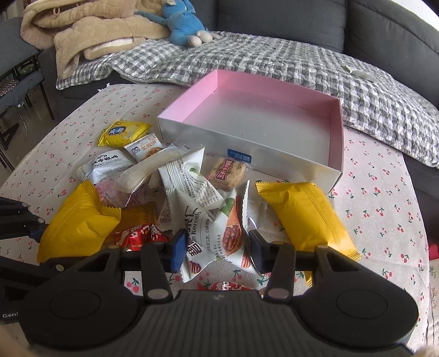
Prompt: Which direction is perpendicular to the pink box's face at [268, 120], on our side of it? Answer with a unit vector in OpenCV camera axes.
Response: (-0.03, -0.61, -0.79)

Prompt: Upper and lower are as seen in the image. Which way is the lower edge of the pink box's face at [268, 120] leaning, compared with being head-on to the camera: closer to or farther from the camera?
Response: closer

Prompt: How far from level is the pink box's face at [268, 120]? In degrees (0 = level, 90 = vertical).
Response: 4°

